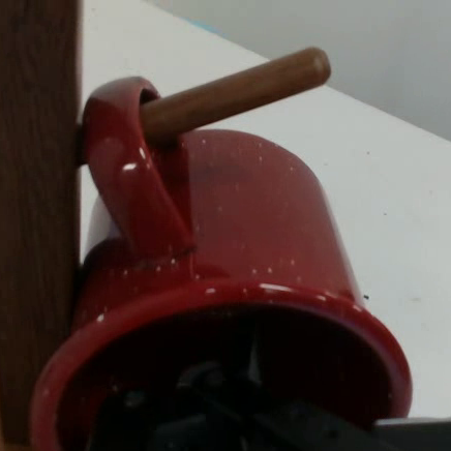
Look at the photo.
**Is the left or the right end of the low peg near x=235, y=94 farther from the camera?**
Left.

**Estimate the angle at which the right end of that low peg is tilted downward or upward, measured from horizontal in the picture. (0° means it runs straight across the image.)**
Up by 20°.

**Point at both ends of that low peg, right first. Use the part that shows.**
x=328, y=59 and x=142, y=129

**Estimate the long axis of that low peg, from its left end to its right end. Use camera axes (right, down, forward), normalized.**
[0.92, -0.32, -0.24]

